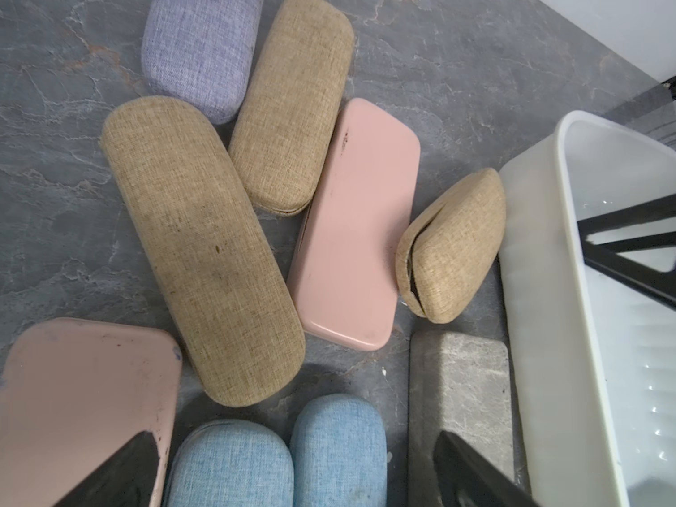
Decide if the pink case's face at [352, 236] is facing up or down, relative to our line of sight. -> up
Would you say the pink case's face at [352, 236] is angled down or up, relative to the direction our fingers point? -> up
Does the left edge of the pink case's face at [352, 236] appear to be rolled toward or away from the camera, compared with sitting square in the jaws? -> toward
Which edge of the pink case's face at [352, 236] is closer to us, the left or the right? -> left
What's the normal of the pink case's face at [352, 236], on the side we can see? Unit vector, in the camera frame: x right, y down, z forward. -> [0.47, -0.24, -0.85]
